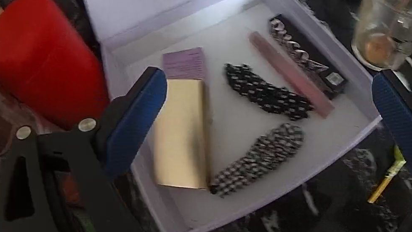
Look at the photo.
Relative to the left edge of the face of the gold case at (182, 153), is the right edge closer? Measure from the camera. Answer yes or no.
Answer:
Yes.
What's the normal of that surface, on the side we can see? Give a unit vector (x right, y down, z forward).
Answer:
[-0.13, -0.11, -0.98]
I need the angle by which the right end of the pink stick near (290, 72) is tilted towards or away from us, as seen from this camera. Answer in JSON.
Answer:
{"direction": "towards", "degrees": 21}
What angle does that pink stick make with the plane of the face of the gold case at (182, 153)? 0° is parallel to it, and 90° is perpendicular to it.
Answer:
15 degrees.
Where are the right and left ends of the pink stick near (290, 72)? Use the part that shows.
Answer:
(331, 112) and (251, 32)
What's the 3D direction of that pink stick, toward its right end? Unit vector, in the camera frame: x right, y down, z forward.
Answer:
[0.50, 0.76, -0.41]
